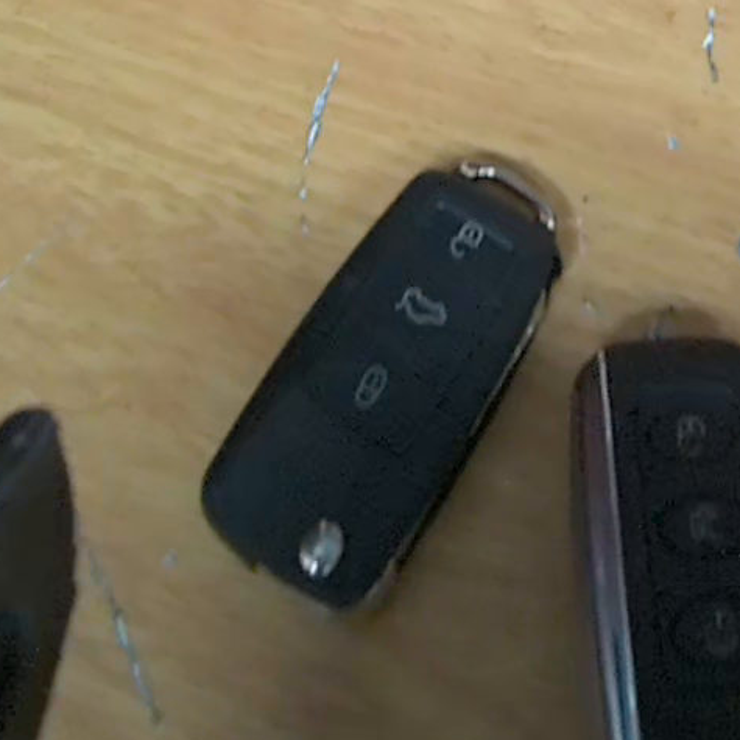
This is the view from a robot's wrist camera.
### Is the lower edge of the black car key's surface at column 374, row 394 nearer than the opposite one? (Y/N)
Y

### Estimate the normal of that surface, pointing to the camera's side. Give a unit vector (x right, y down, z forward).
[-0.11, -0.33, -0.94]

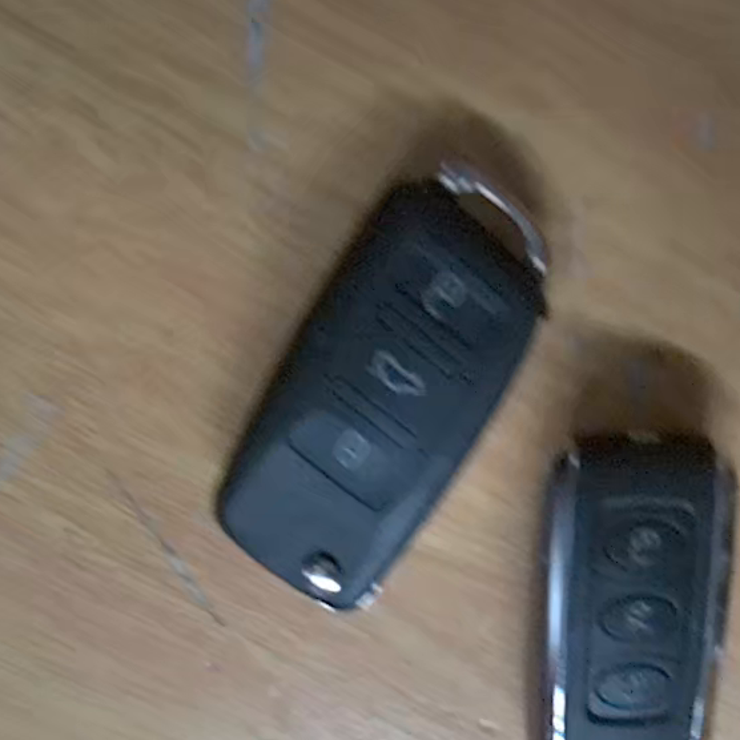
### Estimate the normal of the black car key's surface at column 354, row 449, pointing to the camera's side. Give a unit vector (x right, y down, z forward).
[-0.12, 0.10, -0.99]

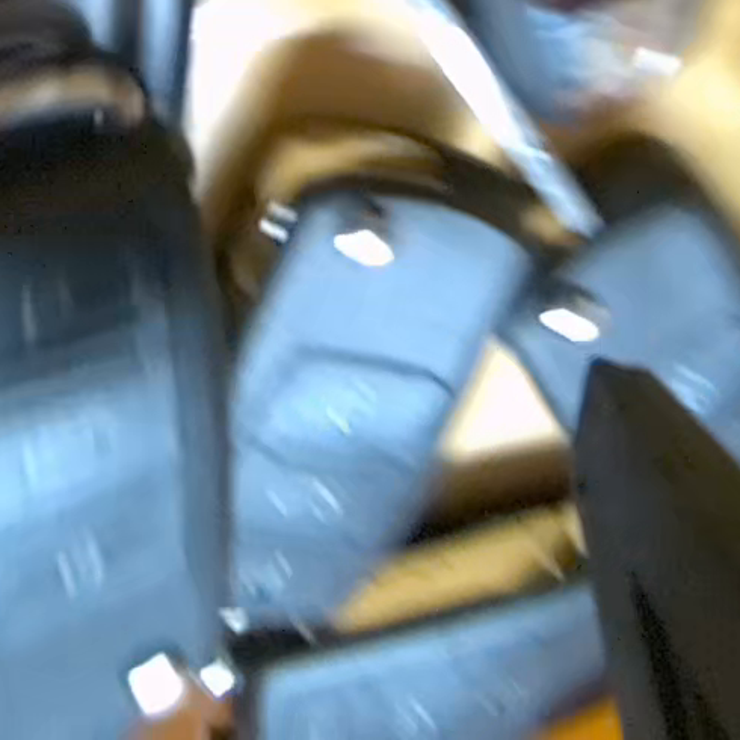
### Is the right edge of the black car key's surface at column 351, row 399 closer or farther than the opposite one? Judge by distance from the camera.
Farther.

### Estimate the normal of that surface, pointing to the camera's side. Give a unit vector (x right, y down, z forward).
[0.31, 0.67, -0.68]

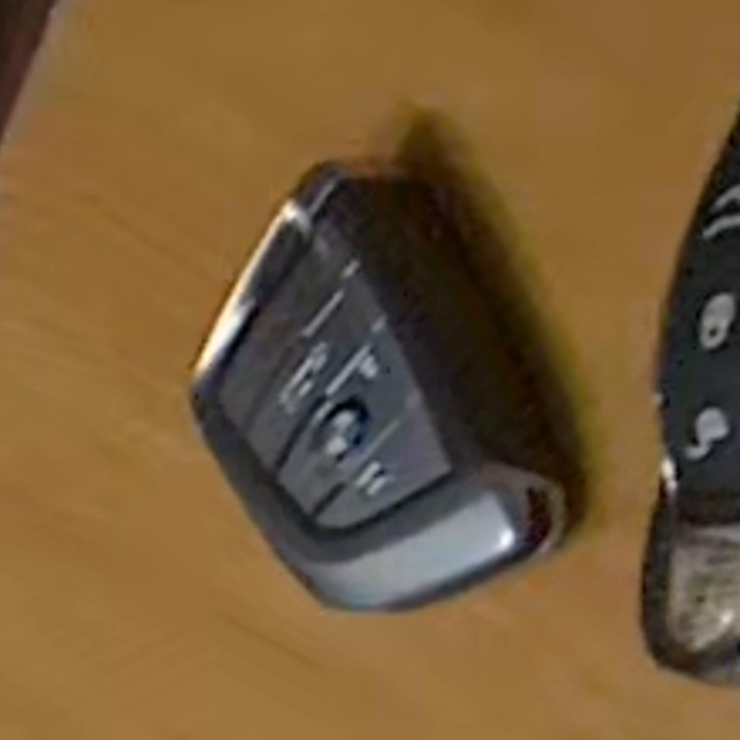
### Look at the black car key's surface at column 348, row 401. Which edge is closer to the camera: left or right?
The right edge.

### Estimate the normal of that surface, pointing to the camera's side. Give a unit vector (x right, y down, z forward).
[-0.82, -0.10, -0.56]

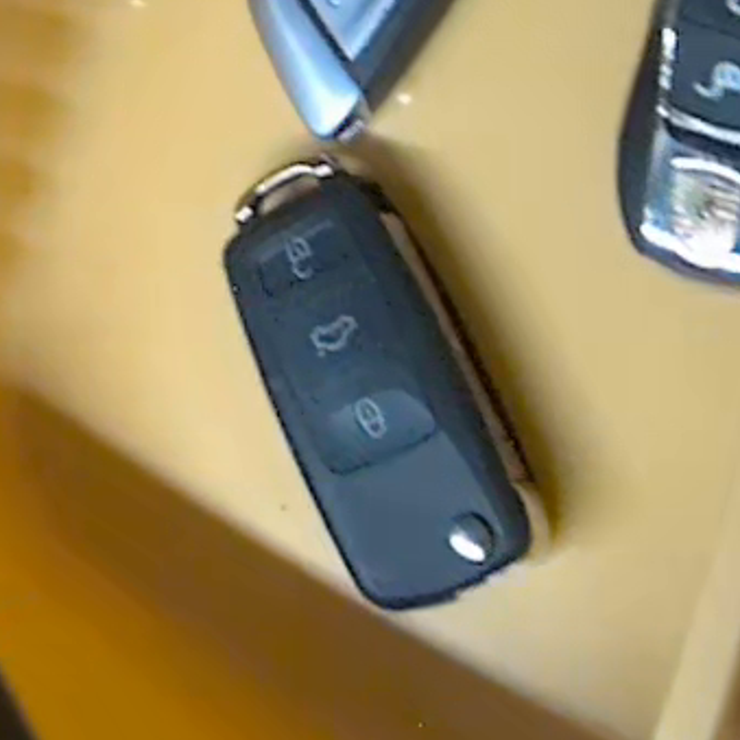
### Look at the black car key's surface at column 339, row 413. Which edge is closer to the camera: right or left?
The right edge.

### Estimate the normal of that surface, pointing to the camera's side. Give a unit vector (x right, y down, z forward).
[-0.43, 0.00, -0.90]

